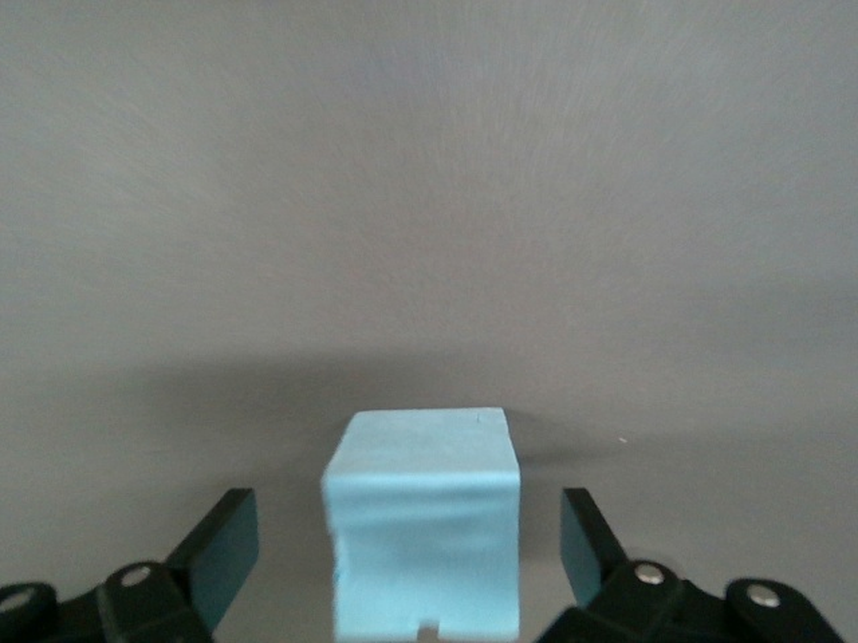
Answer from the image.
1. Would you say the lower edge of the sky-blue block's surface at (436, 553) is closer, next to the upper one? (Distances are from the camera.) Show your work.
Normal (right, down, forward): (-0.01, 0.14, -0.99)
Result: no
